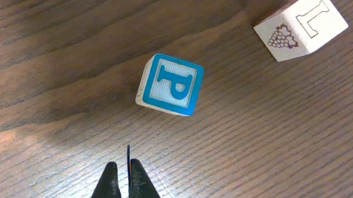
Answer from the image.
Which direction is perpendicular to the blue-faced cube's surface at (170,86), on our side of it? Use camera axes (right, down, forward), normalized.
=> x=0.27, y=-0.04, z=-0.96
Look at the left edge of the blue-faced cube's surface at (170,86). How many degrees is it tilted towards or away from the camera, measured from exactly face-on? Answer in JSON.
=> {"direction": "towards", "degrees": 14}
